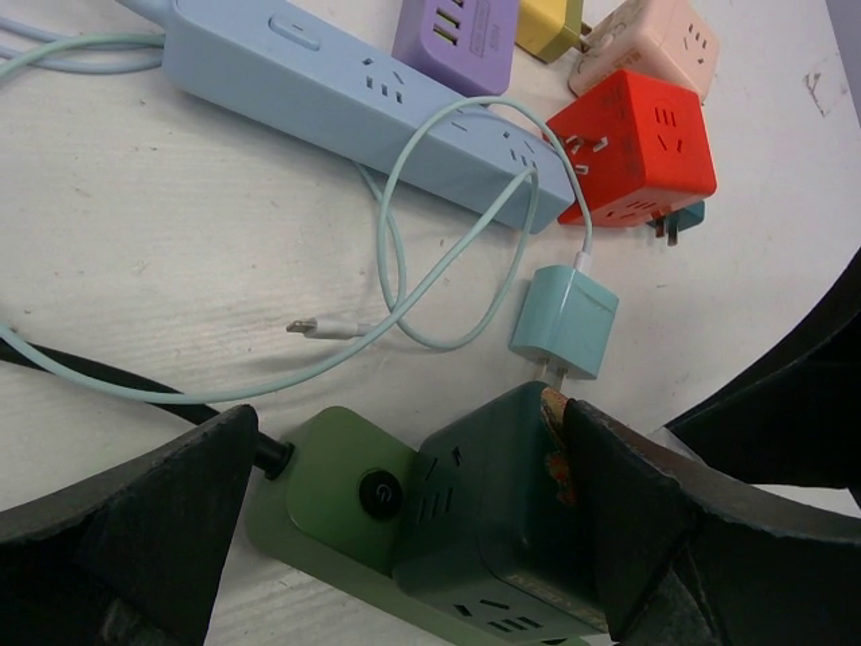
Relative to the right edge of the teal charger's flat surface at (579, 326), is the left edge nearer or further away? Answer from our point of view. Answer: Nearer
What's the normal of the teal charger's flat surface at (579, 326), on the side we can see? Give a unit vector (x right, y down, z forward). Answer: [0.45, -0.06, -0.89]
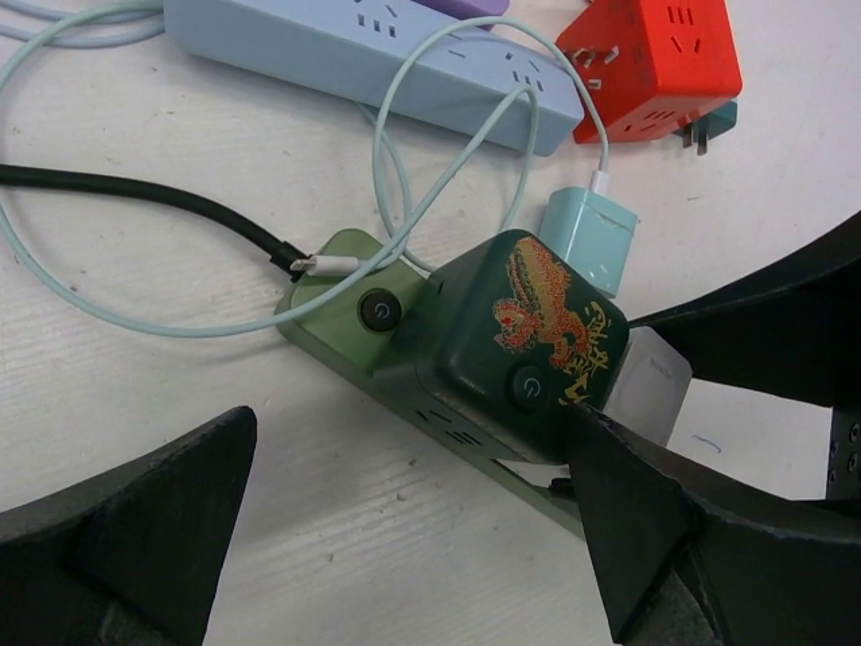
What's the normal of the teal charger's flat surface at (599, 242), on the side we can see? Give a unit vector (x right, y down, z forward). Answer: [0.36, 0.02, -0.93]
